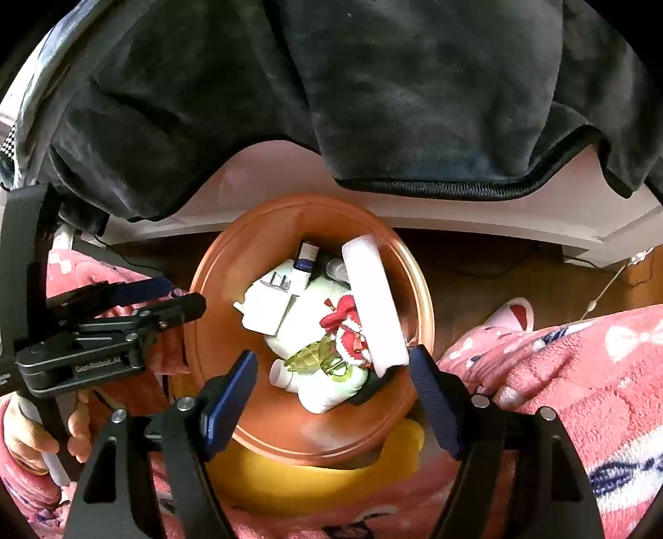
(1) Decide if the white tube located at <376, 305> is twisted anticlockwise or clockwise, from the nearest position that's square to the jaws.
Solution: Anticlockwise.
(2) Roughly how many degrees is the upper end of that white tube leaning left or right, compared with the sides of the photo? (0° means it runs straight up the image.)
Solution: Left by 17 degrees.
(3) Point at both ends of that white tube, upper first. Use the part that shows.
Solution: <354, 238> and <395, 373>
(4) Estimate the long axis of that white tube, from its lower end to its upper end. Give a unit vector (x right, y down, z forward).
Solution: [-0.27, -0.93, 0.25]
